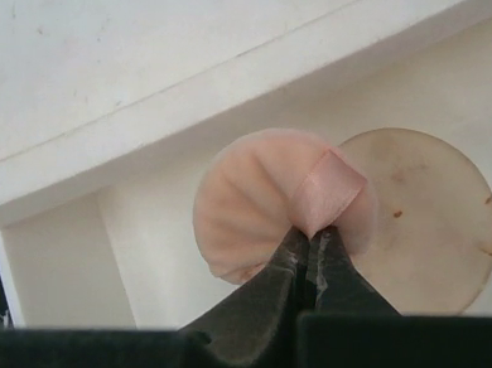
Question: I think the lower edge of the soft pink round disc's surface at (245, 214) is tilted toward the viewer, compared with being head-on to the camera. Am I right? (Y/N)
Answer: N

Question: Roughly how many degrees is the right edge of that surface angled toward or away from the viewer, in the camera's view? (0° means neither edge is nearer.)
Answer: 21° toward

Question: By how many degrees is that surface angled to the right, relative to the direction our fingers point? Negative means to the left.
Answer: -13

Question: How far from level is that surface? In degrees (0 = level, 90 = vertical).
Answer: 26°

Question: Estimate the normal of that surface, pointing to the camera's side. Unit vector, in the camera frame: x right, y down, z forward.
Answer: x=-0.33, y=0.28, z=-0.90

